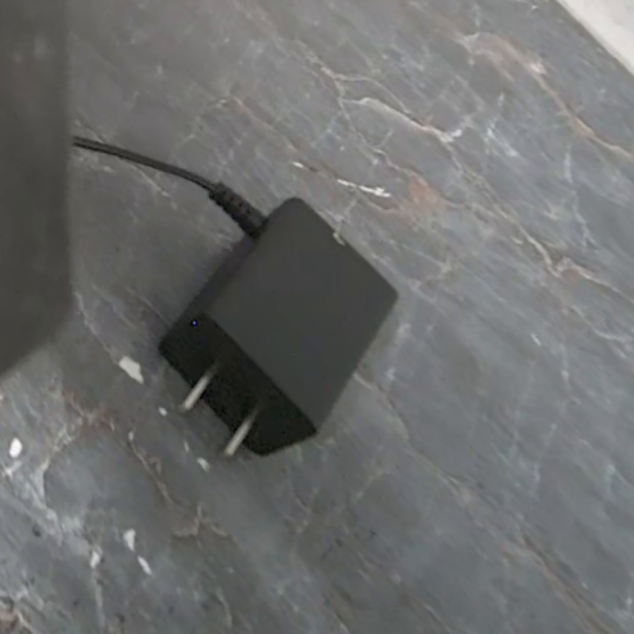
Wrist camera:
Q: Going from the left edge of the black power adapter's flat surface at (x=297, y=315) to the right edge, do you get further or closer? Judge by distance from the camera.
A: Further.
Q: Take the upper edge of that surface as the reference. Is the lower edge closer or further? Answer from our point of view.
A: Closer.
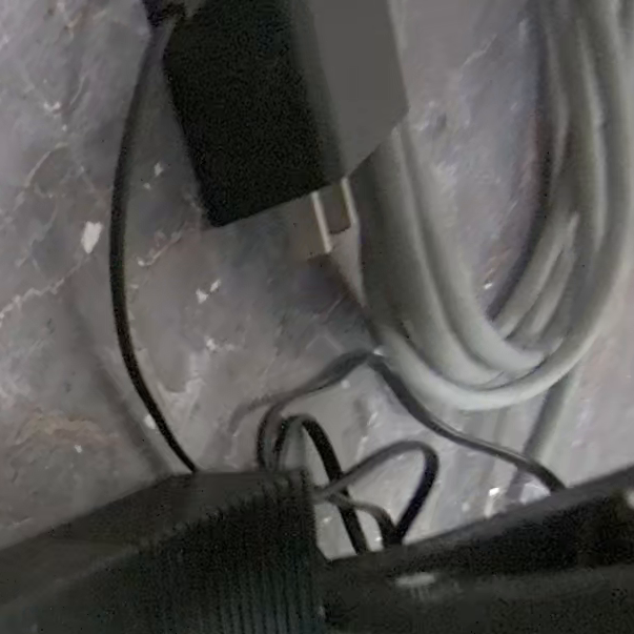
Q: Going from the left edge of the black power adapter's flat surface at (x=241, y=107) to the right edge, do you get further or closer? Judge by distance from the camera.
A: Closer.
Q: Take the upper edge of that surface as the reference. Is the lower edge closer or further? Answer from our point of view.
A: Further.
